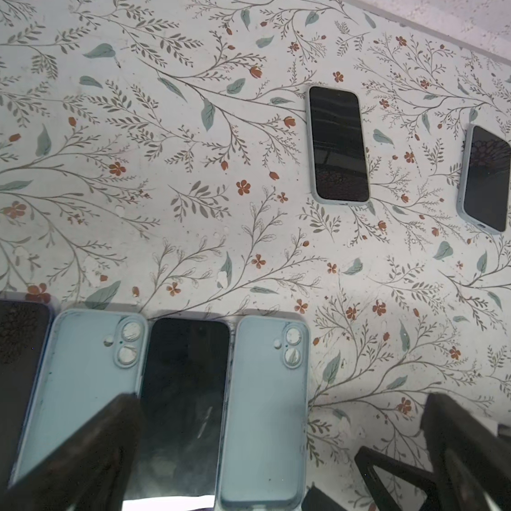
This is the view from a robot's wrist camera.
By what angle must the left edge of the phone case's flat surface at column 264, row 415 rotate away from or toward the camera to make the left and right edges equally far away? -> Turn it away from the camera by 13 deg
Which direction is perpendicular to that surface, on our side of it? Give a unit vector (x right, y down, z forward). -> [0.18, -0.22, -0.96]
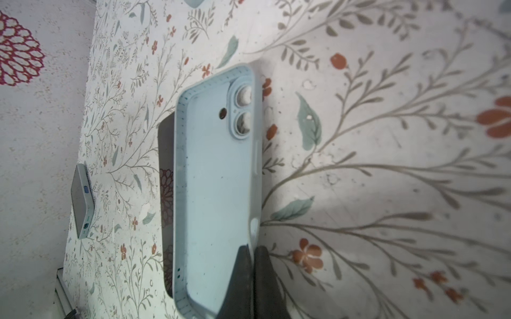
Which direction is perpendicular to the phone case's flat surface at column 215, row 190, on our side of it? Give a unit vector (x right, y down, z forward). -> [-0.56, -0.07, -0.82]
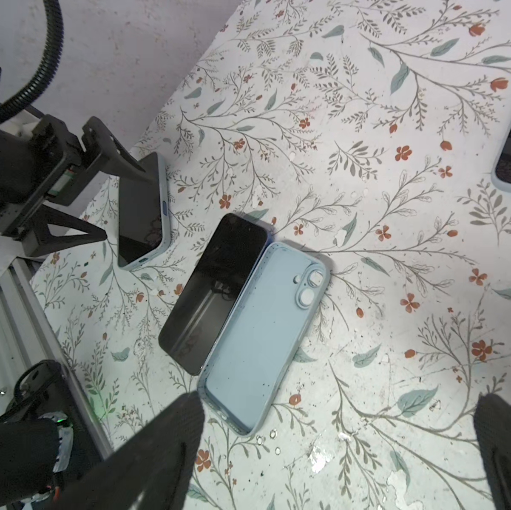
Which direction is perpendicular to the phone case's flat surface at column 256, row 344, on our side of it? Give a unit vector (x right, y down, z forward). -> [-0.58, -0.32, -0.75]
